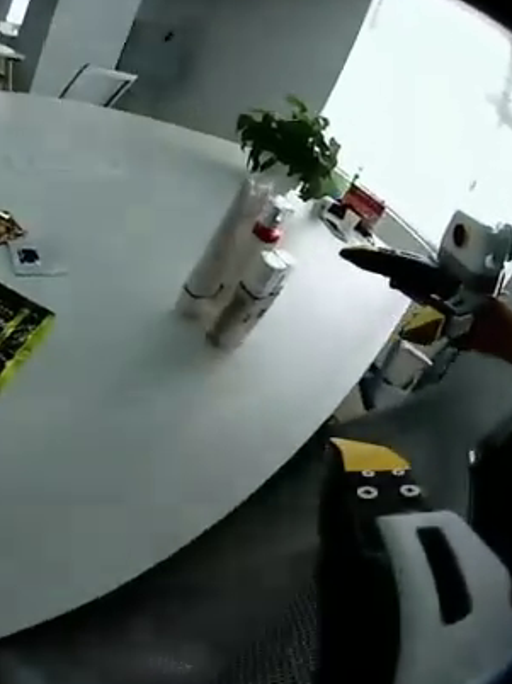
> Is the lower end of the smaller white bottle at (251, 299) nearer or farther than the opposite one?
farther
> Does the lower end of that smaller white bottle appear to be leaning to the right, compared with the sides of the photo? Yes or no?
no
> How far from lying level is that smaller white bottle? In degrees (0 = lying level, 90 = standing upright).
86°
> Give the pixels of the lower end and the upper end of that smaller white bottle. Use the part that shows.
(216, 347) and (284, 250)
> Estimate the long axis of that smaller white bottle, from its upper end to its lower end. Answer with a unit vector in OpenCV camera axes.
x=-0.56, y=0.68, z=0.47
